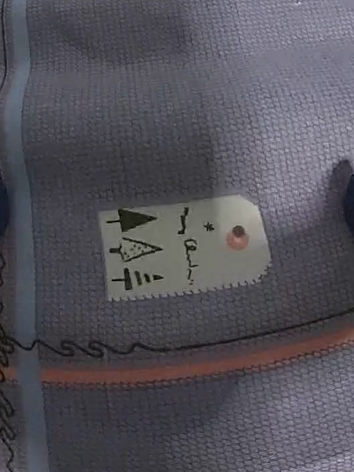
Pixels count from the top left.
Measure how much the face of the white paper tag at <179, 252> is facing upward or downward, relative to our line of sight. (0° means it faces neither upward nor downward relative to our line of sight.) Up by 8°
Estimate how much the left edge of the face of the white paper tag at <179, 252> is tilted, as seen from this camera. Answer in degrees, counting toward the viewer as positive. 0
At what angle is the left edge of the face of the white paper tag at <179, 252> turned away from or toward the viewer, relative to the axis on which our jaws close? Away by 1°
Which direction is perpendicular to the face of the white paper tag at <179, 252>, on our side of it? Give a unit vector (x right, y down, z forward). x=-0.01, y=-0.18, z=-0.98
